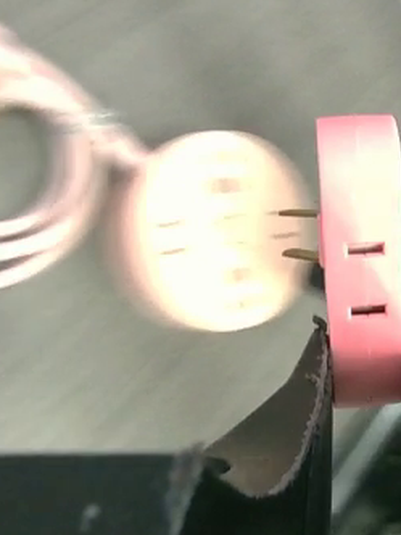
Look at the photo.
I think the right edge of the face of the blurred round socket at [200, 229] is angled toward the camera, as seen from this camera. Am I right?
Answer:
no
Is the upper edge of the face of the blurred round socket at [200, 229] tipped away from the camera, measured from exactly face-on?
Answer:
yes
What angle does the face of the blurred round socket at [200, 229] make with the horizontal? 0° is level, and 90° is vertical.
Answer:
6 degrees
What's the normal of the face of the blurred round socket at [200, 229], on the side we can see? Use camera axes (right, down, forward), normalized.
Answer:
[0.48, -0.13, -0.87]
